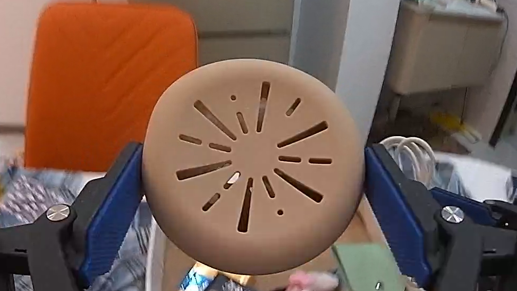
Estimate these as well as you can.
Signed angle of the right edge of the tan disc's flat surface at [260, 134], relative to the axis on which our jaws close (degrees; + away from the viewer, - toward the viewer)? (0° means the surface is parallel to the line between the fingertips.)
3

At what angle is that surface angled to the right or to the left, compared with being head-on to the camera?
Right by 6°

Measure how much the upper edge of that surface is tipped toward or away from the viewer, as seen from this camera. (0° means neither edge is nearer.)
Away by 26°

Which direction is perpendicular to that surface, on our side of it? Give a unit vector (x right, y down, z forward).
(0.08, -0.40, -0.91)

